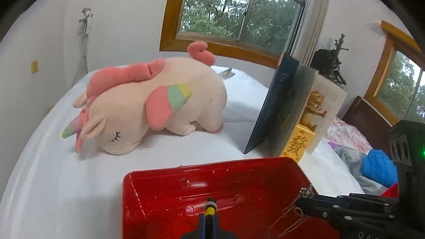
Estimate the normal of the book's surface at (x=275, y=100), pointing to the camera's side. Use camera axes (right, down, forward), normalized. [0.64, 0.47, -0.61]
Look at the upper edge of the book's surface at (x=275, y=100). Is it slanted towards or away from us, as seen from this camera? Towards us.
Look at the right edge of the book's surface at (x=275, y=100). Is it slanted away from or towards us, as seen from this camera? Away from us.
